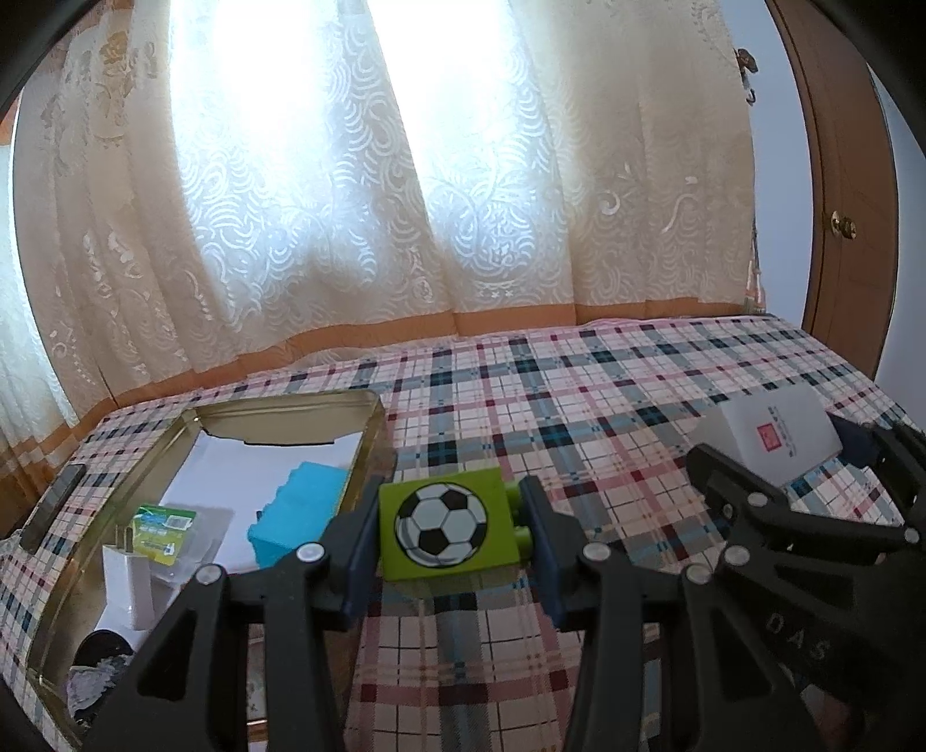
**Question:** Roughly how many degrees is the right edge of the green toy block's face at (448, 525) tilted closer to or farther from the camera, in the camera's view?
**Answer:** closer by 7 degrees

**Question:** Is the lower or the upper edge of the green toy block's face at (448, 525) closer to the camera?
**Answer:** lower

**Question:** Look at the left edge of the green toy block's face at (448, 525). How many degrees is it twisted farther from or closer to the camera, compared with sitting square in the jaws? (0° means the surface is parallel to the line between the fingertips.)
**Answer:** farther by 7 degrees

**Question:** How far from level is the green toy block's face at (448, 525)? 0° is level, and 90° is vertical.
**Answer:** 16 degrees

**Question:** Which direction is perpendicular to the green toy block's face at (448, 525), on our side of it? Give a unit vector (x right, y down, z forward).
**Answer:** x=-0.08, y=-0.71, z=-0.70

